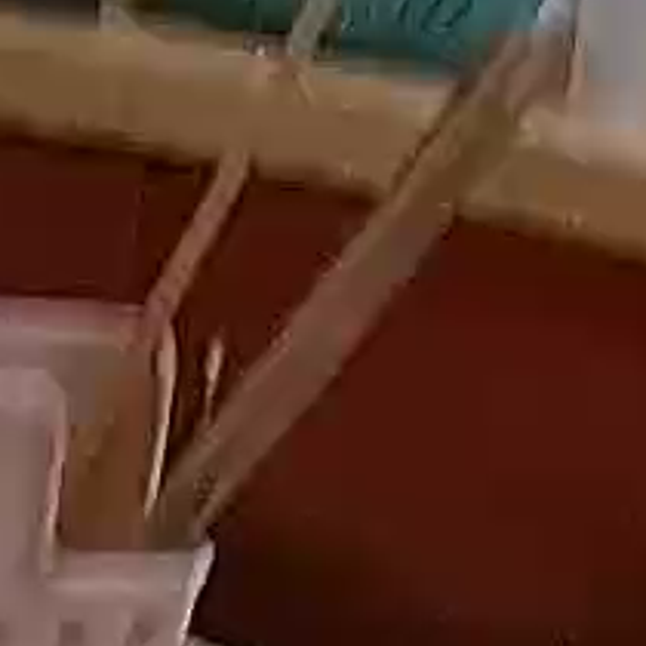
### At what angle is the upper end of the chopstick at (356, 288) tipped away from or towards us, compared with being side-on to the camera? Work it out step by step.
Ends: upper (549, 33); lower (155, 541)
Axis, lower to upper (right, down, forward): x=0.63, y=-0.78, z=-0.02
Result: 0°.

